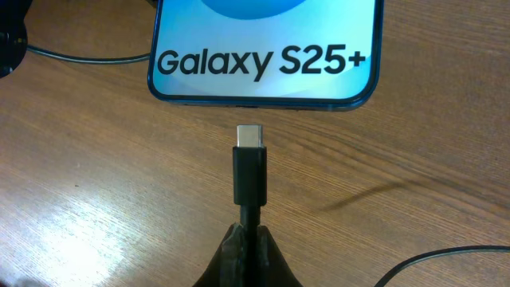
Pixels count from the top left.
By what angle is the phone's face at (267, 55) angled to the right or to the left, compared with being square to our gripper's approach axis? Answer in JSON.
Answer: {"direction": "left", "degrees": 17}
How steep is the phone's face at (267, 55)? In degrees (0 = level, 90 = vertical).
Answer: 7 degrees
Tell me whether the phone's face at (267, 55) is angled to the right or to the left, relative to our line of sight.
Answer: left
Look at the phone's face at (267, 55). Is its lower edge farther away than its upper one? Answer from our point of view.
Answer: no
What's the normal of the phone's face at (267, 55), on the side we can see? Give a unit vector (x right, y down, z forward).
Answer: (-0.25, -0.10, -0.96)
